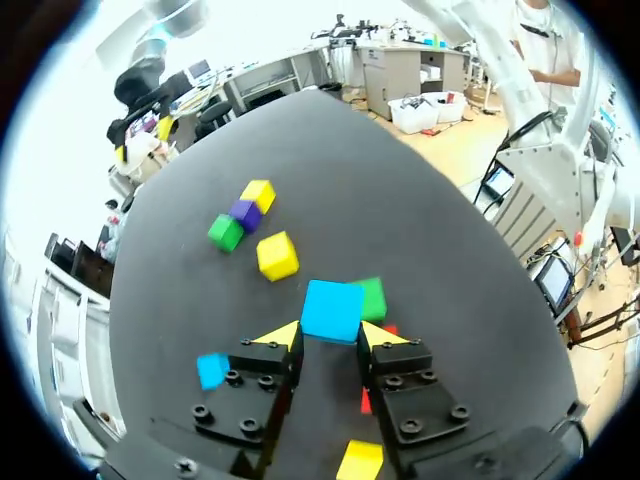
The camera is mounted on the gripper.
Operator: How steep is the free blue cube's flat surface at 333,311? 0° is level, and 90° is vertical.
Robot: 8°
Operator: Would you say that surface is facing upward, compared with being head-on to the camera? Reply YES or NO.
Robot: YES
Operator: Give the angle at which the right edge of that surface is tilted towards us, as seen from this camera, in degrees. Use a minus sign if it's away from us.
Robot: 2
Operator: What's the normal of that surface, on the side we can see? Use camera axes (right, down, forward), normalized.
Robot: (-0.09, -0.52, -0.85)
